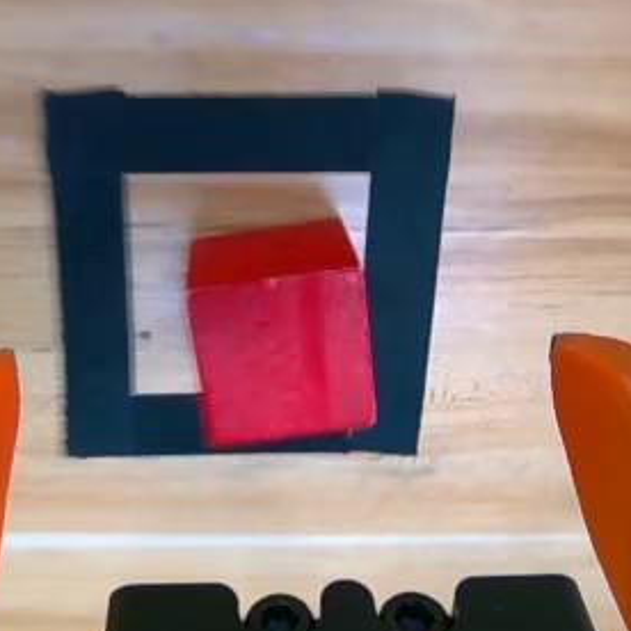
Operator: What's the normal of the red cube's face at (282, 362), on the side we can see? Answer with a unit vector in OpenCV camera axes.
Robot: x=0.12, y=0.35, z=-0.93
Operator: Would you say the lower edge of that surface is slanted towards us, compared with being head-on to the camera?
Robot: no
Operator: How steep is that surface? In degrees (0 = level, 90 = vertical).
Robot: 1°
